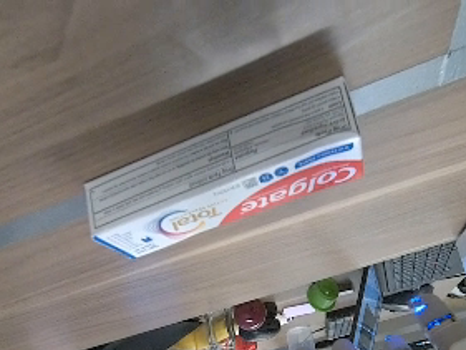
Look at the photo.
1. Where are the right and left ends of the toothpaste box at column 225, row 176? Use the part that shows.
column 357, row 125 and column 89, row 229
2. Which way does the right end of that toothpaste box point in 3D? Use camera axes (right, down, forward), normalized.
(0.92, -0.33, -0.20)
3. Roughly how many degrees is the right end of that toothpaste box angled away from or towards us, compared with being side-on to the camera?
Towards us by 15°.
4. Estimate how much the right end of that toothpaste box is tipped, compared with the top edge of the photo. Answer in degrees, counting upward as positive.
21
